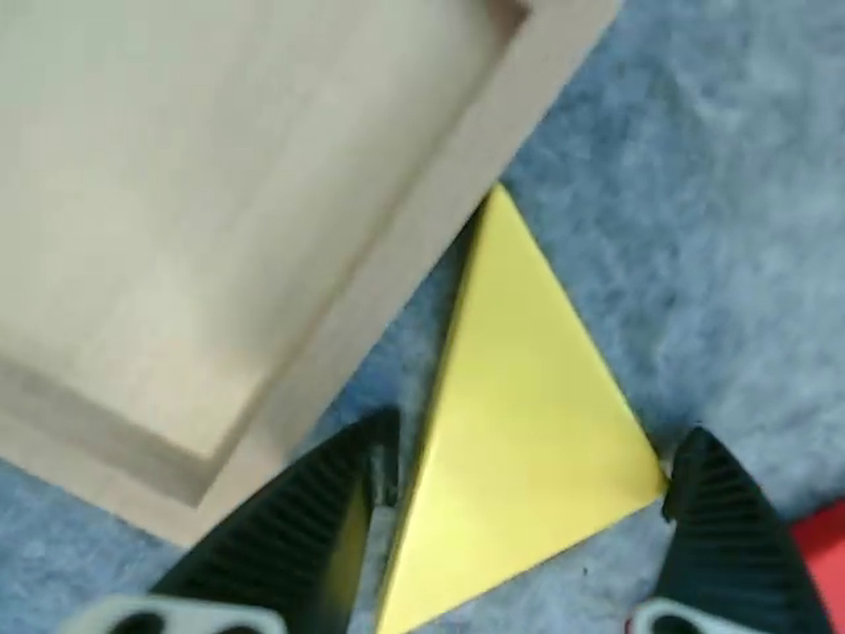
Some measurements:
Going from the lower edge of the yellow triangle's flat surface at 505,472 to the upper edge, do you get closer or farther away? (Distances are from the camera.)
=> Closer.
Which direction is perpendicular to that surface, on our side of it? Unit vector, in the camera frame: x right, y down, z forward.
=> x=0.01, y=0.32, z=-0.95
